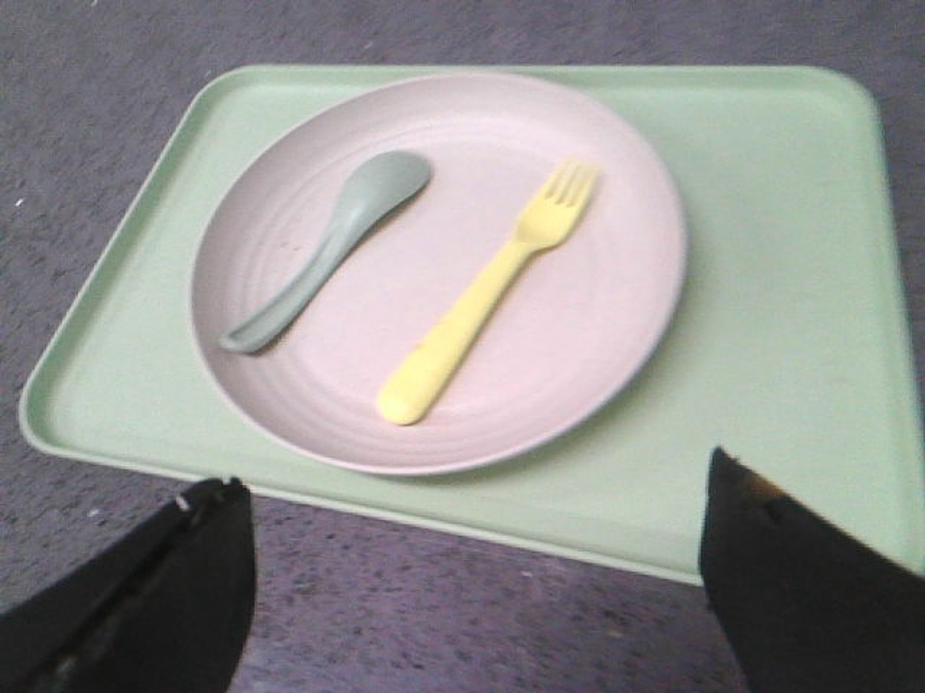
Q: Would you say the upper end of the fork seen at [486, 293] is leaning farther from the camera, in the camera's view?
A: Yes.
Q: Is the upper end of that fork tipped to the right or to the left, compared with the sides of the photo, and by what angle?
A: To the right by 38 deg.
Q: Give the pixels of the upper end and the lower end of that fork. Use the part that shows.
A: [589, 163] and [387, 420]
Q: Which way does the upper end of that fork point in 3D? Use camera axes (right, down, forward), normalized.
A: [0.57, -0.74, 0.36]
